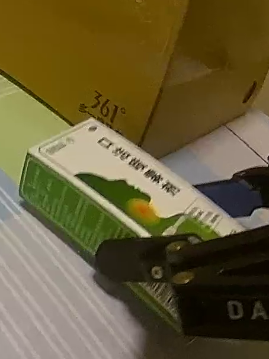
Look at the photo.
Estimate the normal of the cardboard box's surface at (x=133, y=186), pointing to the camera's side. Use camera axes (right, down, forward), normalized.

[0.32, -0.75, -0.58]

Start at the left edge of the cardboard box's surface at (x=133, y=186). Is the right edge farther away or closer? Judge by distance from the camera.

farther away

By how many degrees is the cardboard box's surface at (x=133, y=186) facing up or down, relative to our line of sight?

51° up

